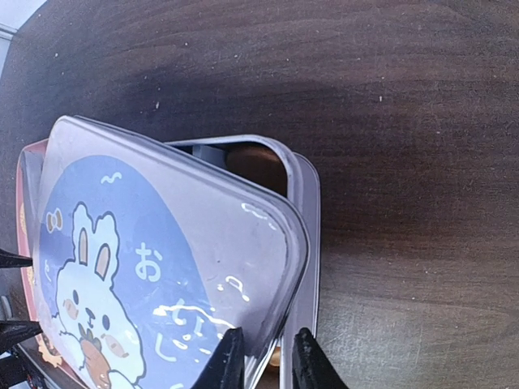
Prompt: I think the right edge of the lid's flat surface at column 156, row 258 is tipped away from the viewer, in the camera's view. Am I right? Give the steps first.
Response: Normal (right, down, forward): [-0.37, -0.03, -0.93]
Result: No.

